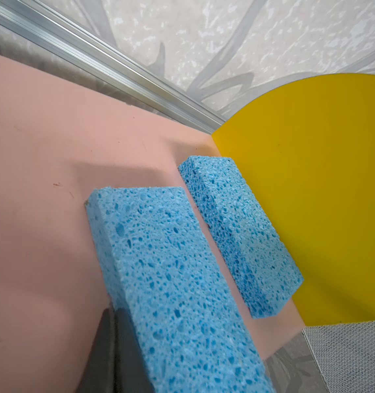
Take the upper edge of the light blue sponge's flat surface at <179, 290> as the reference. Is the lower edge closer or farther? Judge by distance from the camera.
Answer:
Closer
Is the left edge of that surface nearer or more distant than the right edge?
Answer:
Nearer
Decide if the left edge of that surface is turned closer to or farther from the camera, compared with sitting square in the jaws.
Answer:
Closer to the camera
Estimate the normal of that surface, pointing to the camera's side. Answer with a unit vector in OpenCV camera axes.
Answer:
x=0.58, y=-0.58, z=-0.58
